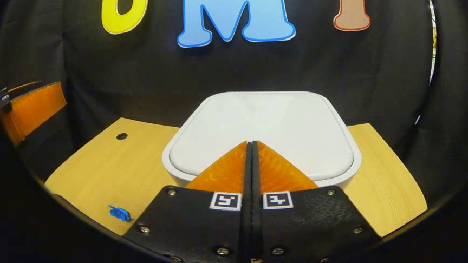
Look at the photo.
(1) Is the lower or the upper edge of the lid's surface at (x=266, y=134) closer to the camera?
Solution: lower
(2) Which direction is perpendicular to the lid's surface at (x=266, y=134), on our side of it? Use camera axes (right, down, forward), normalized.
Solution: x=-0.09, y=-0.76, z=-0.65
